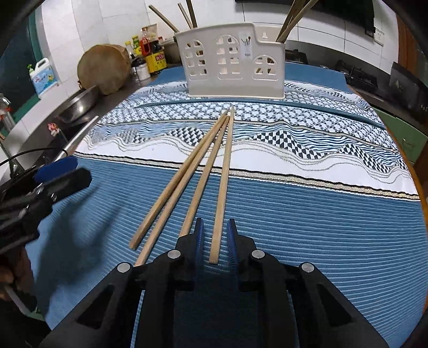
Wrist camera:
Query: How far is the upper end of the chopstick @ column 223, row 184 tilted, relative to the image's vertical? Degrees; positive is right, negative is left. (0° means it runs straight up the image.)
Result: 7
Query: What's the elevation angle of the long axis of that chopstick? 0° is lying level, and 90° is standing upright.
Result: 1°
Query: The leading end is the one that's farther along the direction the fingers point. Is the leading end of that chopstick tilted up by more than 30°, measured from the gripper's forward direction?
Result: Yes
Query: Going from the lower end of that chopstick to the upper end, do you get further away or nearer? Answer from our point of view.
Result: Further away
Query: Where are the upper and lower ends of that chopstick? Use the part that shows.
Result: column 233, row 105 and column 212, row 263
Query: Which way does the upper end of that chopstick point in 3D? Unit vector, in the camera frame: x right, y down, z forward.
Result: x=0.14, y=-0.76, z=0.64
